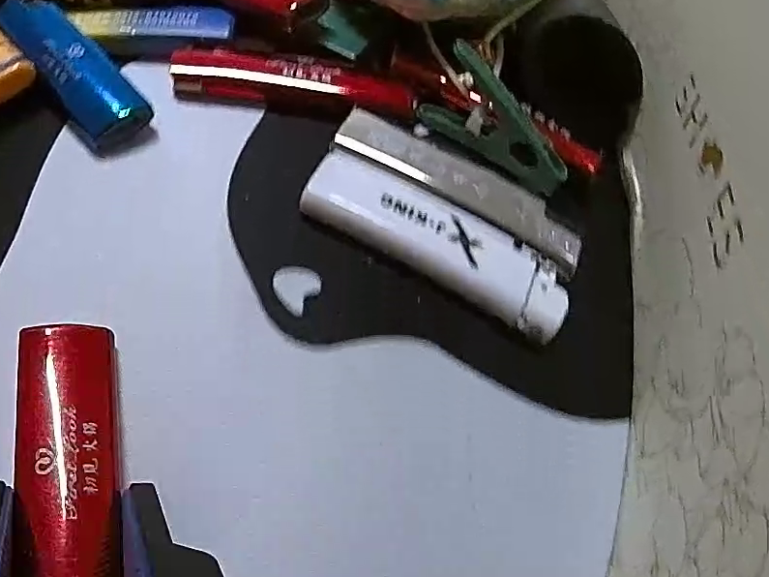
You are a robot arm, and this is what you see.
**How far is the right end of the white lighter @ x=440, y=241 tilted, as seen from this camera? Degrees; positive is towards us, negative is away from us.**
1

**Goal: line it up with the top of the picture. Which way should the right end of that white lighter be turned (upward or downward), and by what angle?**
turn it up by 29°

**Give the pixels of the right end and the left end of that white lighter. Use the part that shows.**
x=564, y=317 and x=310, y=174

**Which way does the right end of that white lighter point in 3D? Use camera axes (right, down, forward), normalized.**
x=0.88, y=0.47, z=-0.07

